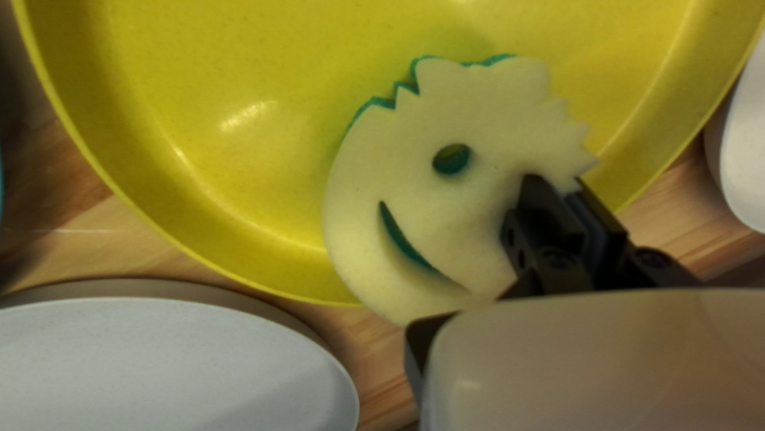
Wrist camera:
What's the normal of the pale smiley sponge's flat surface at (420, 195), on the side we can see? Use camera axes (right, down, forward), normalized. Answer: [-0.01, 0.35, -0.94]
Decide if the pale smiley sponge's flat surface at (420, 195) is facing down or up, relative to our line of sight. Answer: down
